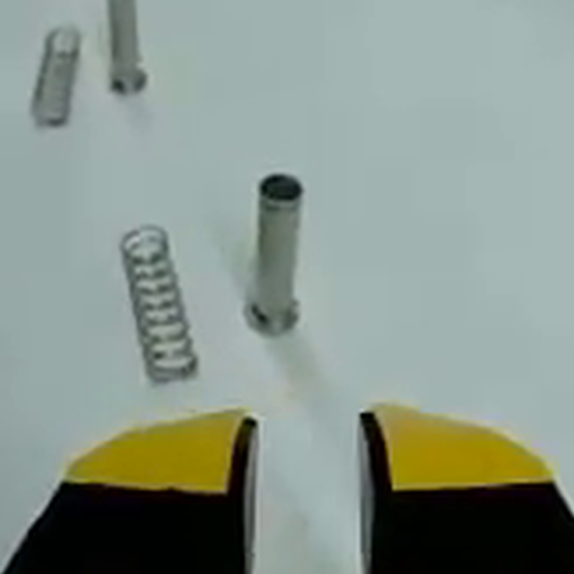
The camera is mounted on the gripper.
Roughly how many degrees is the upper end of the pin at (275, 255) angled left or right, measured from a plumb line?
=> 0 deg
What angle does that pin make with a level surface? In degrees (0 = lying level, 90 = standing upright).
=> 89 deg
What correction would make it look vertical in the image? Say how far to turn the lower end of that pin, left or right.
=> turn it right by 5 deg
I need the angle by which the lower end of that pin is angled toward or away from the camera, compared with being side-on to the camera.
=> away by 51 deg
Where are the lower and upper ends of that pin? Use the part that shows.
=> (269, 334) and (282, 176)
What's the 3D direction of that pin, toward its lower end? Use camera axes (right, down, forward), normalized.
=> [-0.06, 0.60, 0.80]
